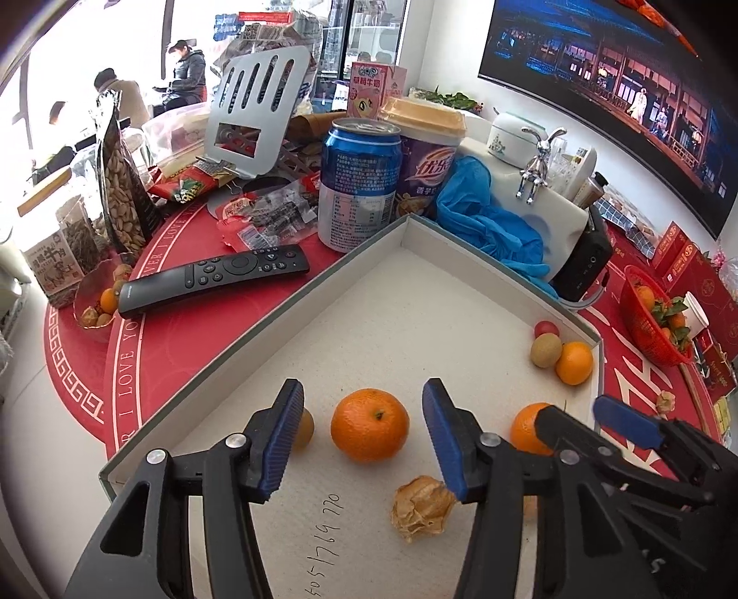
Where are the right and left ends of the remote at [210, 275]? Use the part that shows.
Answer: [307, 253] and [116, 303]
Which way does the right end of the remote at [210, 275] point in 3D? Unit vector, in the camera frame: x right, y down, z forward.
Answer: x=0.86, y=-0.23, z=0.45
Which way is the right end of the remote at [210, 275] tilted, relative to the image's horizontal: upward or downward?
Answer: Up.
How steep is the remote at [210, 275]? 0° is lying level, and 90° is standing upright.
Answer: 3 degrees.
